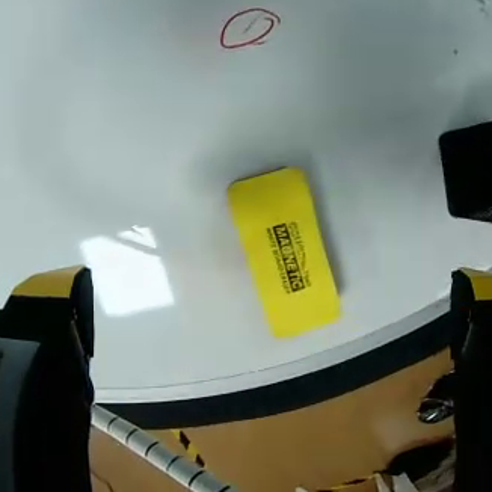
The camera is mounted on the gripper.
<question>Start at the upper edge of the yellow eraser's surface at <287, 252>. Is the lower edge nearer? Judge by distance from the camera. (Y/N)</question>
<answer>N</answer>
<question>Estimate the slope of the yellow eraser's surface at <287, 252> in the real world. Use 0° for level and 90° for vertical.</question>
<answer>1 deg</answer>
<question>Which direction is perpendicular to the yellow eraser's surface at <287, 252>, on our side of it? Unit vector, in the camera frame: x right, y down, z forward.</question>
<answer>x=0.02, y=0.21, z=-0.98</answer>
